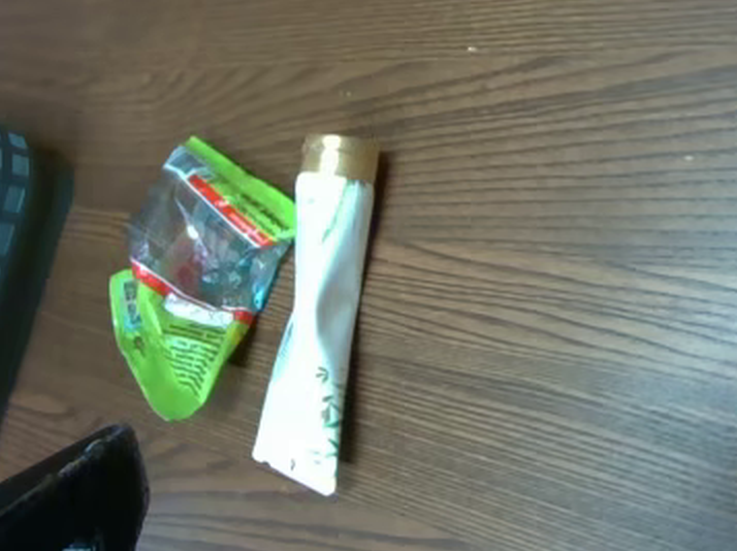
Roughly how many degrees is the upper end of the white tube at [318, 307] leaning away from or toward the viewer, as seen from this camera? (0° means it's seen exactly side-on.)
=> Toward by 7°.
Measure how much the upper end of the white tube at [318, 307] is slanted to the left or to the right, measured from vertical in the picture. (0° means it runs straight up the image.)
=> Right by 9°.
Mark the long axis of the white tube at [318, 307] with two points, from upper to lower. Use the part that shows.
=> [345, 136] and [291, 492]
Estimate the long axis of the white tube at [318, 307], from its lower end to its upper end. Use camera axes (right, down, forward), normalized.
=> (0.14, -0.99, -0.07)
